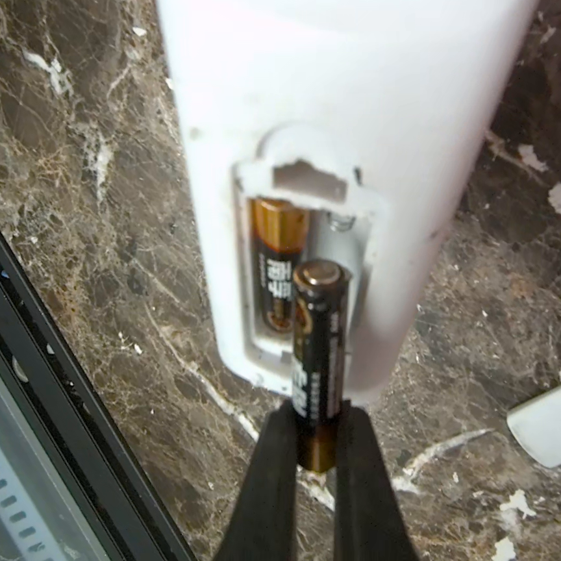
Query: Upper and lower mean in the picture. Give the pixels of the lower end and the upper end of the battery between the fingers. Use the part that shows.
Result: (x=314, y=472) and (x=322, y=259)
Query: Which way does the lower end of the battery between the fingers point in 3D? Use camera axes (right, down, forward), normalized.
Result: (0.00, 0.88, 0.47)
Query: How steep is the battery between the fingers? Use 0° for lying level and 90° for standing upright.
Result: 4 degrees.
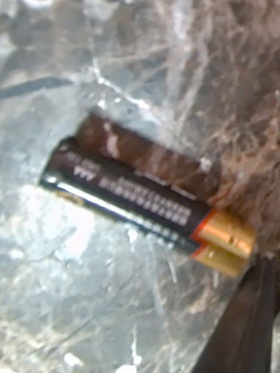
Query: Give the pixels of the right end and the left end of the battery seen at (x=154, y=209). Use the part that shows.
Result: (x=250, y=258) and (x=50, y=155)
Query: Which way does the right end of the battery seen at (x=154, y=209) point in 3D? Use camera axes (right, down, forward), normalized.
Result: (0.88, 0.48, -0.03)
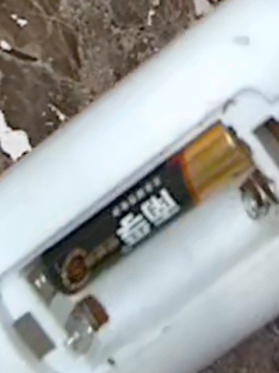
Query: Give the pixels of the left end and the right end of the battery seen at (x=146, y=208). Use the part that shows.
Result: (x=46, y=280) and (x=241, y=139)
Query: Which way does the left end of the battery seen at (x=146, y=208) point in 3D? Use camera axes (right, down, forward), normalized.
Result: (-0.75, 0.51, 0.42)
